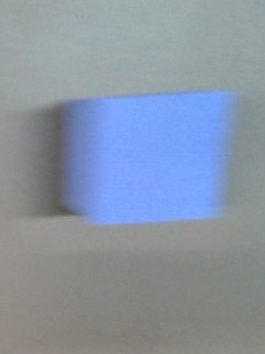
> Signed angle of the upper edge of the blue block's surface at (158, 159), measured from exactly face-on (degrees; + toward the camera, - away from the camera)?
8
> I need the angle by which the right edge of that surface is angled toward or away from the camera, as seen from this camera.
21° away.
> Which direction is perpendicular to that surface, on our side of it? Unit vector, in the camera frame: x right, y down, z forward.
(0.32, 0.15, -0.94)
